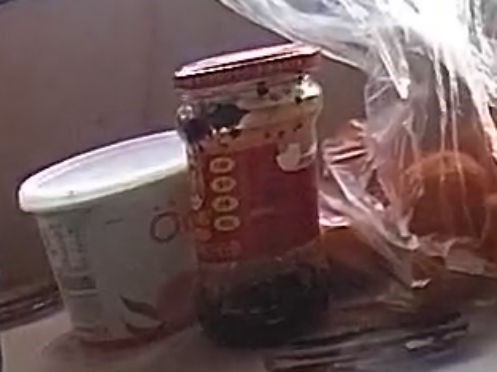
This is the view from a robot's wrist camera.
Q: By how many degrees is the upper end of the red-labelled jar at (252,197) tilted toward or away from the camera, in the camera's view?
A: toward by 13°
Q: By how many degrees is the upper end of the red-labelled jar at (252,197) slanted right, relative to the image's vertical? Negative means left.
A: -4
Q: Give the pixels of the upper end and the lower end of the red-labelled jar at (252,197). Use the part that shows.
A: (245,50) and (267,345)
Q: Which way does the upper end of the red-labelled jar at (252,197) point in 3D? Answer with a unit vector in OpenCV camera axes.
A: x=-0.13, y=-0.97, z=-0.21
